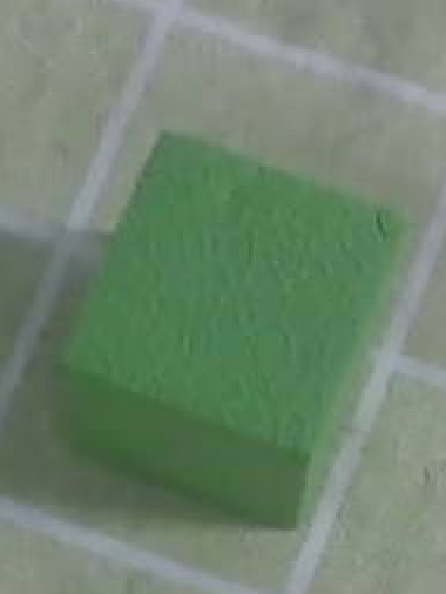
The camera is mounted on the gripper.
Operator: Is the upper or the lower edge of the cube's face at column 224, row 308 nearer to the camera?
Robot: Lower.
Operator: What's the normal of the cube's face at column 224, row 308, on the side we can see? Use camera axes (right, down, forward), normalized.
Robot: (0.03, -0.38, -0.92)
